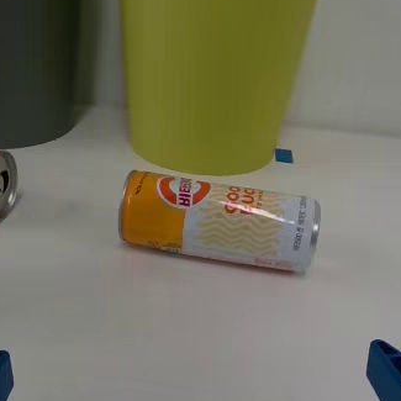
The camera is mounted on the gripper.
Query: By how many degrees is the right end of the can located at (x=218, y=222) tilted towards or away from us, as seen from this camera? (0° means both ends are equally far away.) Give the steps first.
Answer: Ends: right (x=316, y=243); left (x=121, y=202)
Axis, left to right (right, down, forward): (0.97, 0.20, -0.11)
Result: towards by 4 deg
